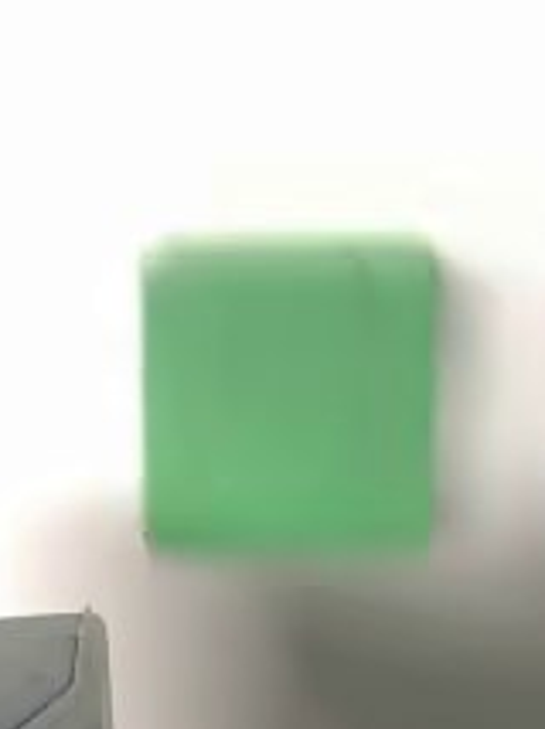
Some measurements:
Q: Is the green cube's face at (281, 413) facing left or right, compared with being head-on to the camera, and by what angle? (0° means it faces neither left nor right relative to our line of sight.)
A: 0°
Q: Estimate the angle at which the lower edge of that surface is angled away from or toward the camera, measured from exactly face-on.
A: Away from the camera by 11°
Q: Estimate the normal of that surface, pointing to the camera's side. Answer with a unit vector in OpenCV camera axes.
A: [0.00, 0.15, -0.99]
